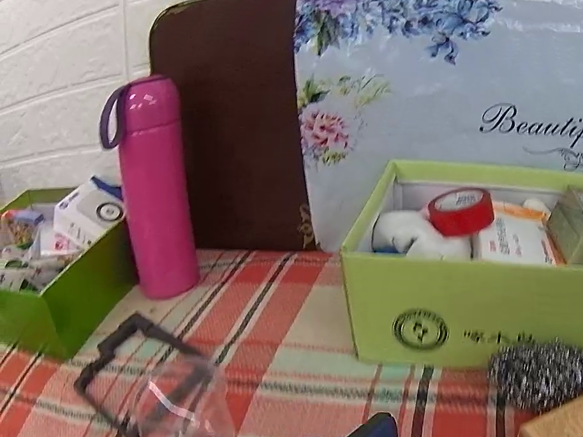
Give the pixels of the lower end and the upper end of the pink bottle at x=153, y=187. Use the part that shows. x=172, y=296 and x=145, y=76
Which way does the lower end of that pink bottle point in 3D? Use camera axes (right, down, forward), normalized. (0.09, 0.95, 0.31)
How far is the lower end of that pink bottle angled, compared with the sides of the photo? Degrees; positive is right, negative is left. 7
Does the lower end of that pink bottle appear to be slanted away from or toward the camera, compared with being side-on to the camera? away
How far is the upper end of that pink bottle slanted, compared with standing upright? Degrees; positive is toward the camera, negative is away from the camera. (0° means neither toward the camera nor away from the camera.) -8
